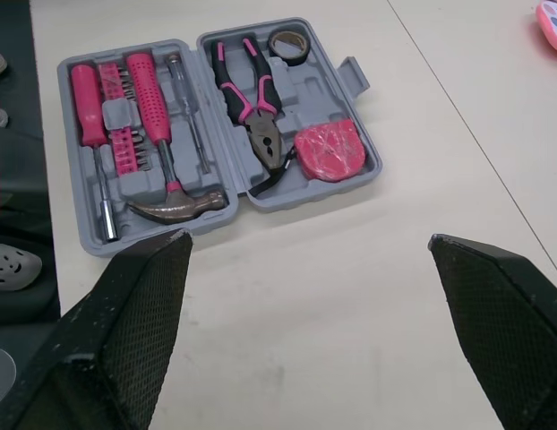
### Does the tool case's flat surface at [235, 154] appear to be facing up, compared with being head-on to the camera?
yes

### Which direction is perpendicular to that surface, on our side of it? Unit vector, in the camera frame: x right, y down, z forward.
x=0.01, y=-0.39, z=-0.92

